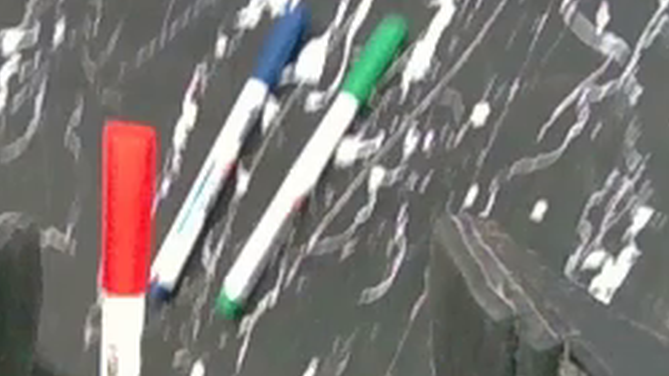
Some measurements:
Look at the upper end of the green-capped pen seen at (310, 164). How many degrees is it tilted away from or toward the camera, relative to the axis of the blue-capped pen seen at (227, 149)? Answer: Toward the camera by 3°.
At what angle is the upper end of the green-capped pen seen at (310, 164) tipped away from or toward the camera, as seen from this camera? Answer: Away from the camera by 14°.
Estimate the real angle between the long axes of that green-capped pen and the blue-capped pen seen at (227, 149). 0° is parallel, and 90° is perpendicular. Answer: 7°.
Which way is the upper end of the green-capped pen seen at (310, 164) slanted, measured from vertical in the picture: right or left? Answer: Right.
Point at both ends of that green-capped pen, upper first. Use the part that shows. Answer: (401, 18) and (218, 311)
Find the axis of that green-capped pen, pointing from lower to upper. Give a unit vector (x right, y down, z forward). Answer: [0.51, -0.83, 0.23]
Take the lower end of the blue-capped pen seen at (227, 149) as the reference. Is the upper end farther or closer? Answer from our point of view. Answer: Farther.
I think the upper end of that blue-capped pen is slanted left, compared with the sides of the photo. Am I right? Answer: No.
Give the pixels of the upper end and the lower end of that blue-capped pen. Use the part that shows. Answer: (302, 5) and (151, 296)
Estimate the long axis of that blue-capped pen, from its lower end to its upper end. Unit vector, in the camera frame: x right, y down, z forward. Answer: [0.41, -0.86, 0.29]
